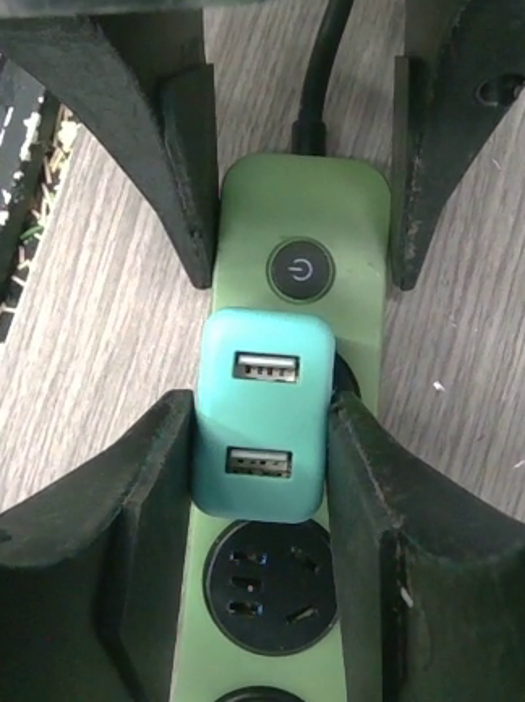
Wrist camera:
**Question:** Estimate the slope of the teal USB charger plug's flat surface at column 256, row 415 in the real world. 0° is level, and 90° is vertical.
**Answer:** 3 degrees

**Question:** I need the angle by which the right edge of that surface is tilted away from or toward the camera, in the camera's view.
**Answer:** 0 degrees

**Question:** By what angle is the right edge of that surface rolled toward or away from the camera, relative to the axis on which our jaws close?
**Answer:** 1 degree away

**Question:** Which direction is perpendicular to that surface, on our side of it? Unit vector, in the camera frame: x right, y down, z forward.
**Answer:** x=0.00, y=-0.05, z=-1.00

